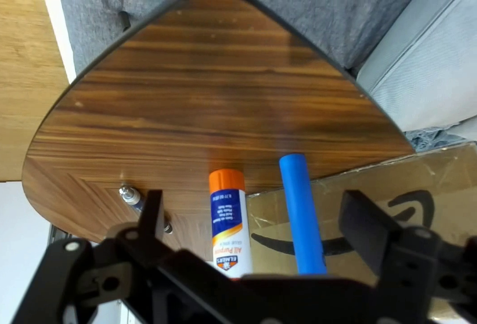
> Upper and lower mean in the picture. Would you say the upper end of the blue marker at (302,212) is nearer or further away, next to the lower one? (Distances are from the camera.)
Further away.
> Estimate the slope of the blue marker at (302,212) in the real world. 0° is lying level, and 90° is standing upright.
89°.
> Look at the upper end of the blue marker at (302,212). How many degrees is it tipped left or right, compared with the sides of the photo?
Left by 11°.
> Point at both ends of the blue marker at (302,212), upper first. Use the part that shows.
(291,154) and (313,274)
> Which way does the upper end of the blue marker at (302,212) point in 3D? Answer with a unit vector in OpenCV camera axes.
(-0.10, -0.90, 0.43)
